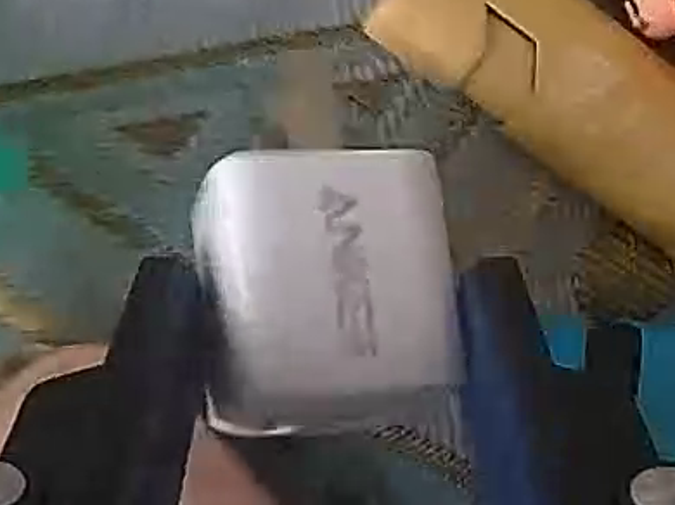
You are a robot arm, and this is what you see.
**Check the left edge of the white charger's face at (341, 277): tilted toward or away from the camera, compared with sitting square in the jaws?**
toward

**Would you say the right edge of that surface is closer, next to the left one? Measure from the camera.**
no

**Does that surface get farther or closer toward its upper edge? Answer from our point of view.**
farther

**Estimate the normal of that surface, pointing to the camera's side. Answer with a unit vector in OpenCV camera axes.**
(0.19, -0.18, -0.96)

